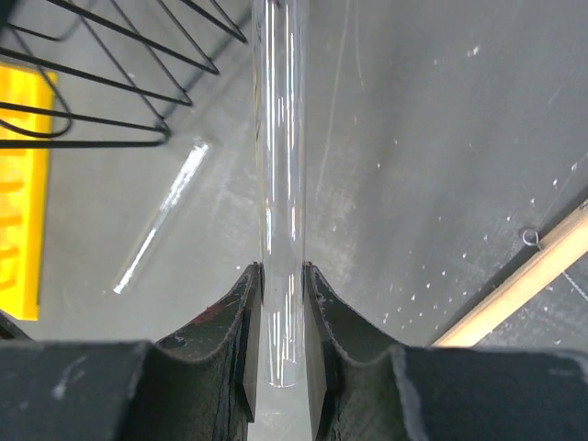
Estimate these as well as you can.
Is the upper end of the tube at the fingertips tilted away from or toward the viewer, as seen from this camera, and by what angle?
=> Toward by 24 degrees
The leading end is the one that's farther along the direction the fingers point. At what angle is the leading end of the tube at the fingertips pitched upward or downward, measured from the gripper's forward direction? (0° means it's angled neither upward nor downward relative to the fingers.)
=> Up by 62 degrees
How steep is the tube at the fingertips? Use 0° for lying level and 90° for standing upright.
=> 13 degrees
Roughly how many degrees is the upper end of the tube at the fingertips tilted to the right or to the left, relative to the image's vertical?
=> Left by 2 degrees
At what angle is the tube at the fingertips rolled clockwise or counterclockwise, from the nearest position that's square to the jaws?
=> CCW by 2 degrees
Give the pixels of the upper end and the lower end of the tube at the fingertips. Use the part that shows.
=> (277,0) and (287,387)
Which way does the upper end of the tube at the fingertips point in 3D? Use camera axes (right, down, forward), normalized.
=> x=-0.01, y=-0.93, z=-0.37
